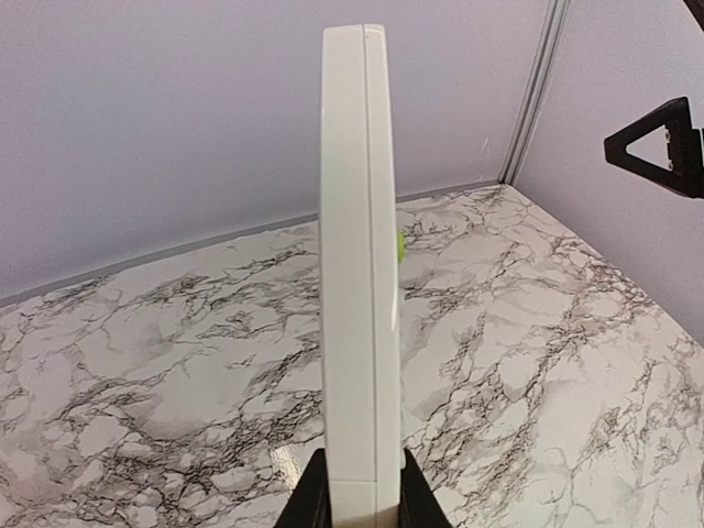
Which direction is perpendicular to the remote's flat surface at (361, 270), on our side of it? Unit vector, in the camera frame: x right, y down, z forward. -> x=0.01, y=-0.10, z=-1.00
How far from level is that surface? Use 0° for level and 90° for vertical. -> 45°
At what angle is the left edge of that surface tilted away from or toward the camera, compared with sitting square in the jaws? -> 3° toward
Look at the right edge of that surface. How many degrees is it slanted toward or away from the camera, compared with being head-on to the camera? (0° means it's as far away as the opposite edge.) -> 2° away
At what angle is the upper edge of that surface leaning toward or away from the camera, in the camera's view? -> 5° away
